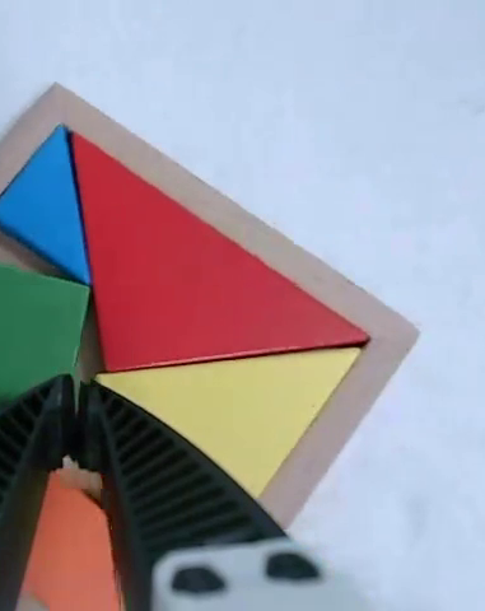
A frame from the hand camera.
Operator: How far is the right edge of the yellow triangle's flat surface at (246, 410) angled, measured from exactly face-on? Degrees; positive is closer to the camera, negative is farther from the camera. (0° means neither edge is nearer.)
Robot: -14
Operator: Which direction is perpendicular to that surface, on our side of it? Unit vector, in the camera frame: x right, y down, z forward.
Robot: [0.23, -0.21, -0.95]
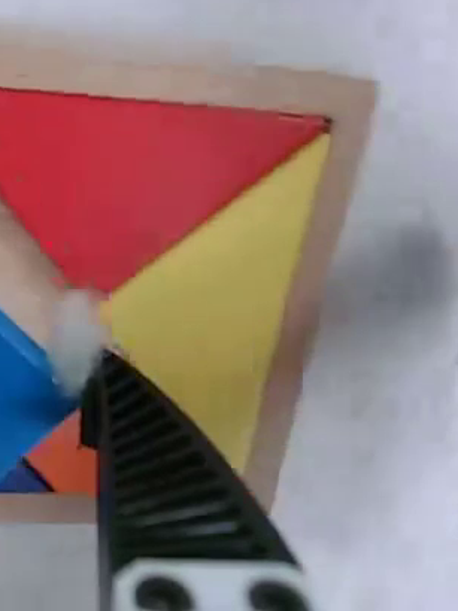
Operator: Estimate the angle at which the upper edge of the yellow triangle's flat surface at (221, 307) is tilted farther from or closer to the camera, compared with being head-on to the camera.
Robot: 21° closer.
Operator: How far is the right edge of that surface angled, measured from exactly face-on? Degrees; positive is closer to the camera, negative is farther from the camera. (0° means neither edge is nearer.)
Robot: -24
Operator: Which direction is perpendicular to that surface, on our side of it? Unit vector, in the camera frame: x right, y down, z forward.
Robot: [0.39, 0.32, -0.86]
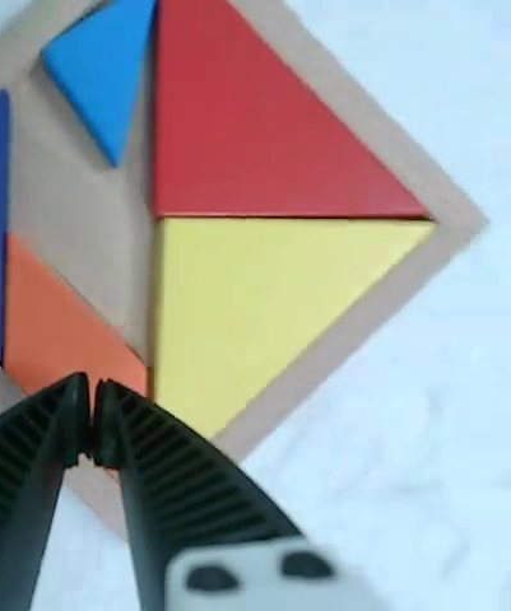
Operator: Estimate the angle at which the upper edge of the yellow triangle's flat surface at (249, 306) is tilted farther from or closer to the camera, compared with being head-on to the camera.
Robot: 2° closer.
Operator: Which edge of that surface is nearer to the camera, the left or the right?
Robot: Left.
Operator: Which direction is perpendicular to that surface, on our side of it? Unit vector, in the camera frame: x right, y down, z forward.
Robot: [0.29, 0.03, -0.96]
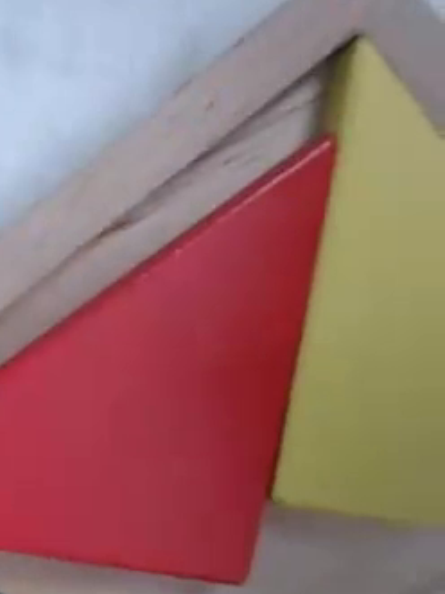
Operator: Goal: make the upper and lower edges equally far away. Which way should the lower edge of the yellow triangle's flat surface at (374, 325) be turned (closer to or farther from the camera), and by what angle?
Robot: Turn it 3° closer to the camera.
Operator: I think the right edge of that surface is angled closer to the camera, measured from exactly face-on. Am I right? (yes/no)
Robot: No.
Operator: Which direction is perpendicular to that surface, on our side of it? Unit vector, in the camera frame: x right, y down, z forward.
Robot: [0.31, 0.02, -0.95]
